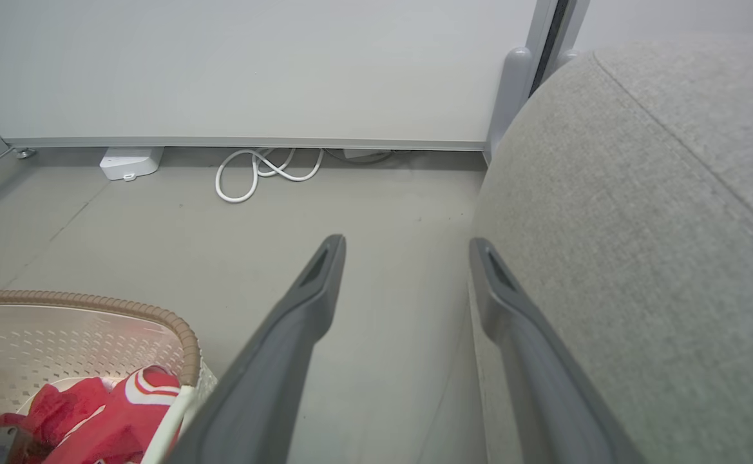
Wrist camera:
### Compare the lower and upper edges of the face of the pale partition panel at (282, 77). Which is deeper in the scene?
The lower edge.

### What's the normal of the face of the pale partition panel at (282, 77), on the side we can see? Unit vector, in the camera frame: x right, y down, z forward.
x=-0.05, y=0.74, z=-0.67

